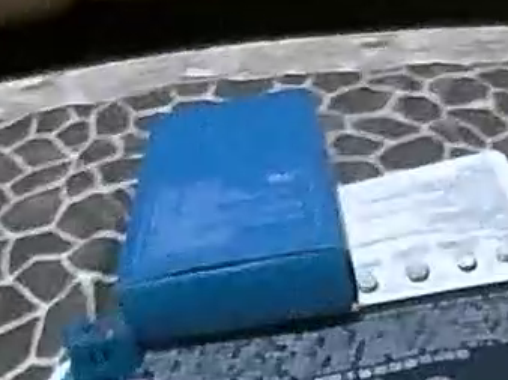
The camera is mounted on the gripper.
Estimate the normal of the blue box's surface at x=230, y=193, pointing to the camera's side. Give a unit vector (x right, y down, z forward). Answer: (-0.17, -0.89, -0.42)
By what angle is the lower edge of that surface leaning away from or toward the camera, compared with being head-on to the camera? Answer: Toward by 65°.
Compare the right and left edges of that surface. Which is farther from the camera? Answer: Left.
